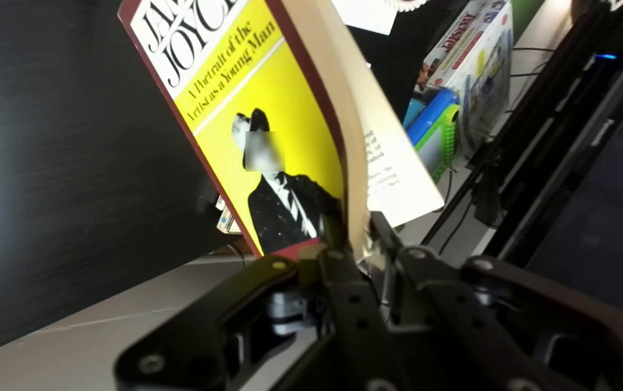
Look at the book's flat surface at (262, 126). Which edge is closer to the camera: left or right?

Right.

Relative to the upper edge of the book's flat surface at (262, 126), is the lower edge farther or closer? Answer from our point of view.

Farther.

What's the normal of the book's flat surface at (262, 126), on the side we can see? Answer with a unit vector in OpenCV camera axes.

x=-0.50, y=0.37, z=-0.78

